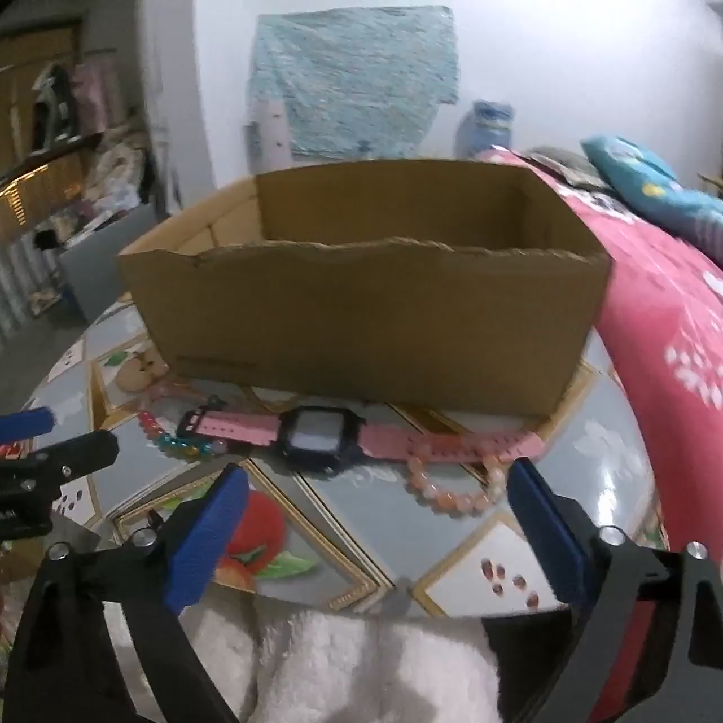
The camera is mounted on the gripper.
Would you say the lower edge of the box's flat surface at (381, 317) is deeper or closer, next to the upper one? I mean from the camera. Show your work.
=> Normal (right, down, forward): (-0.23, 0.69, -0.69)
Result: deeper
